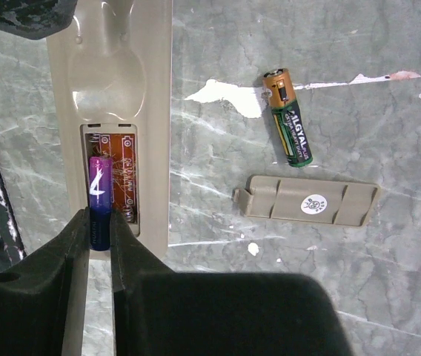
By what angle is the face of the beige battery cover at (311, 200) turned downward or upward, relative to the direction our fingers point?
Up by 22 deg.

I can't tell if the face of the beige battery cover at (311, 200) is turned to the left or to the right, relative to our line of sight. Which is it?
Right.

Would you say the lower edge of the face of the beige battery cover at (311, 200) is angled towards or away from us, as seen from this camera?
Away.

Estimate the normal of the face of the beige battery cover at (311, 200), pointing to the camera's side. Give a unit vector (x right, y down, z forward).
(0.09, 0.47, -0.88)

